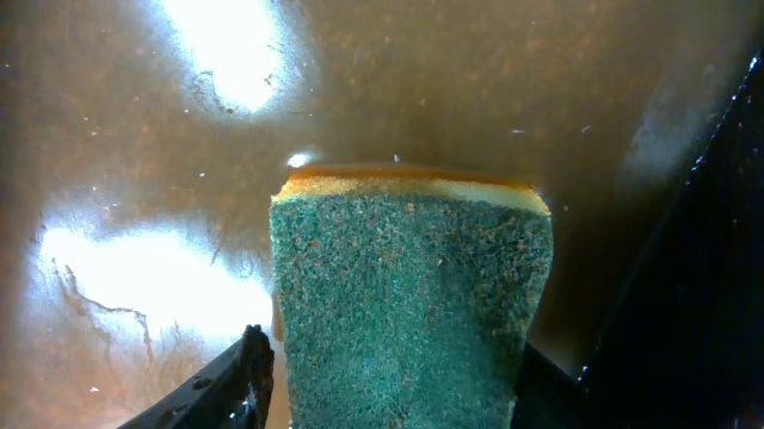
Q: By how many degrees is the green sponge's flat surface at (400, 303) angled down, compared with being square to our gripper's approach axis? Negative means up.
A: -9
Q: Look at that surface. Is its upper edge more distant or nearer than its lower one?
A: Nearer.
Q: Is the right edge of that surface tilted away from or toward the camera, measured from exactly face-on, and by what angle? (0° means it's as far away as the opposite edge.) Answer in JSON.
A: {"direction": "none", "degrees": 0}
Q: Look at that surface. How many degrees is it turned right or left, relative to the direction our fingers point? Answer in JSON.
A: {"direction": "left", "degrees": 3}
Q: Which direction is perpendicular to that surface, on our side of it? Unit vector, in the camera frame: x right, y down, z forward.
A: [-0.05, 0.29, -0.96]
